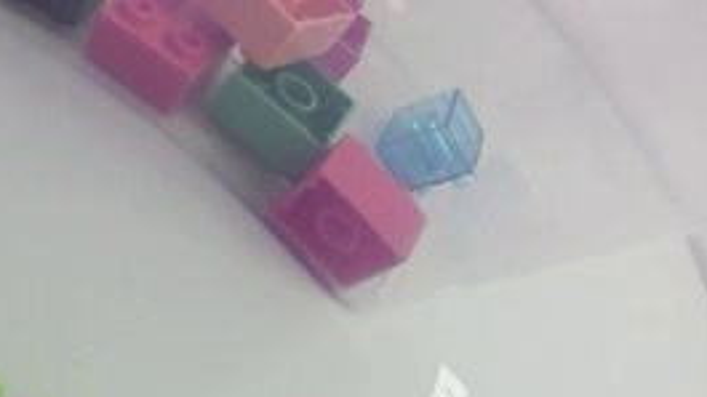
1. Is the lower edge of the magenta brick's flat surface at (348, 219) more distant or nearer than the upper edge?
More distant
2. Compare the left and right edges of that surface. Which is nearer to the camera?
Right
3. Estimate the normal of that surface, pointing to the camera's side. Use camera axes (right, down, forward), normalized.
(-0.38, 0.58, -0.72)
